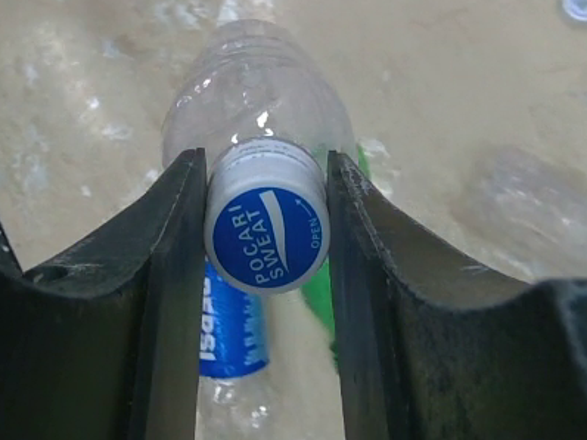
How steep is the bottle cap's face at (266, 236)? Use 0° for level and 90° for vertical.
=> 23°.
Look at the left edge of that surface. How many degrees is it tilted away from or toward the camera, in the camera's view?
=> 3° toward.
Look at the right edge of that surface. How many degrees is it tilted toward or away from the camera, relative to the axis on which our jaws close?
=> 4° away.
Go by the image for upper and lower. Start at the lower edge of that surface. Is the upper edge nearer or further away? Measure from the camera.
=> Nearer.
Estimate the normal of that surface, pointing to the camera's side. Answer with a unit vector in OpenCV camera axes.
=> x=0.09, y=0.40, z=-0.91
